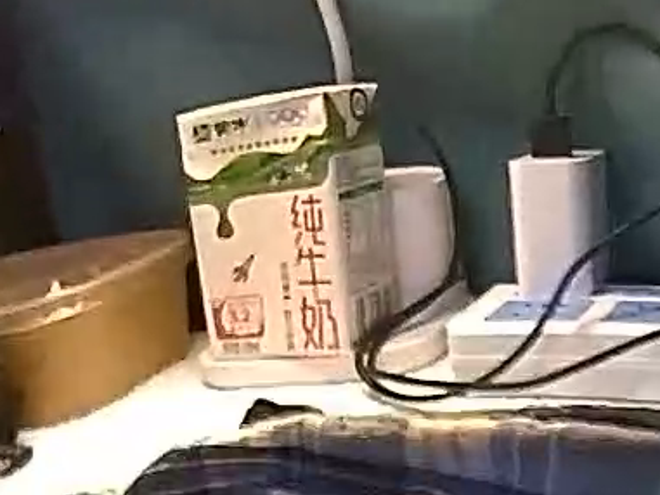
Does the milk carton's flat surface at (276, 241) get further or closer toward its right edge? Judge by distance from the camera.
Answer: Closer.
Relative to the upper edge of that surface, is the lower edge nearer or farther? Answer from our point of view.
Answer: Farther.
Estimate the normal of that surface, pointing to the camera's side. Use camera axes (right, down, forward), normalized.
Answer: x=-0.50, y=0.17, z=-0.85
